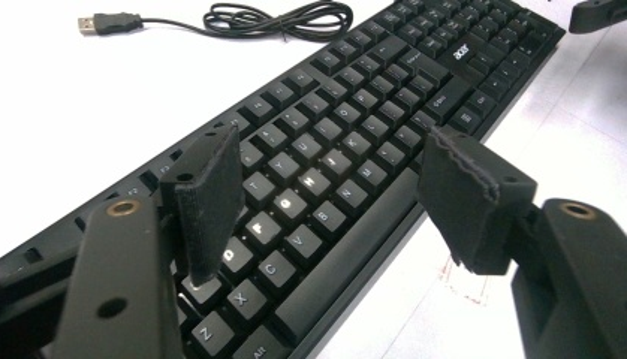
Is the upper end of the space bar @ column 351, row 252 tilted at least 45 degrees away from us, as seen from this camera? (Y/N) N
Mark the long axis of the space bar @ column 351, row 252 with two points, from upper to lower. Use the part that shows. column 419, row 176 and column 281, row 331
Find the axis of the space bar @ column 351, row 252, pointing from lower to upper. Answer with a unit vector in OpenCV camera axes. (0.67, -0.60, 0.44)
